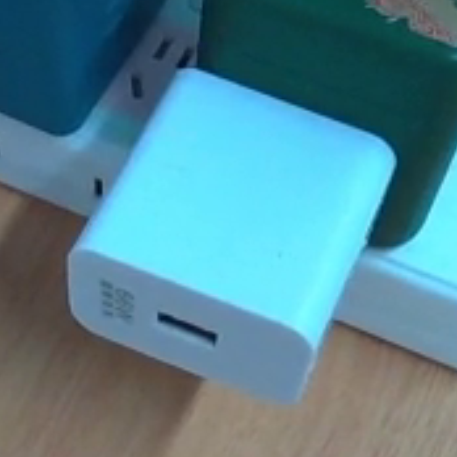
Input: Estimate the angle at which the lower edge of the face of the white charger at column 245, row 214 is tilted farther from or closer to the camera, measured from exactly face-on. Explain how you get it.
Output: Normal (right, down, forward): [0.11, -0.62, -0.78]
Result: 39° closer
